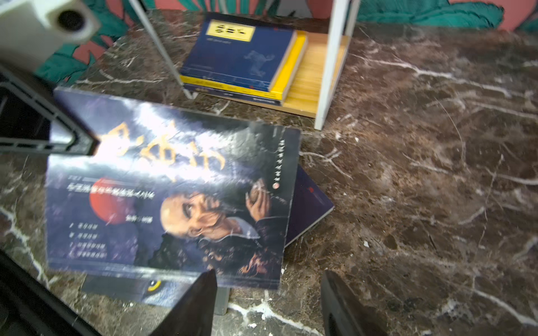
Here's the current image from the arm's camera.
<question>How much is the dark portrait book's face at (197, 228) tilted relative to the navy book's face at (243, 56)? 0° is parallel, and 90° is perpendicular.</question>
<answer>26°.</answer>
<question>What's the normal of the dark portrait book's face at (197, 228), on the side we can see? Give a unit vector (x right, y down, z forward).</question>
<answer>(-0.01, 0.06, -1.00)</answer>
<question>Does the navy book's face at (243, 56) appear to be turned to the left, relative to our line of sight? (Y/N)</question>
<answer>Y</answer>
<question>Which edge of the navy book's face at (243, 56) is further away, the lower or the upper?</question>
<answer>The upper edge.</answer>
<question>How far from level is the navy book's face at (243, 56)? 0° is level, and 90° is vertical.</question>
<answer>8°.</answer>
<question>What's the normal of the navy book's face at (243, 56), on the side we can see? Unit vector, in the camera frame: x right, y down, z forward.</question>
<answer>(-0.17, -0.35, -0.92)</answer>
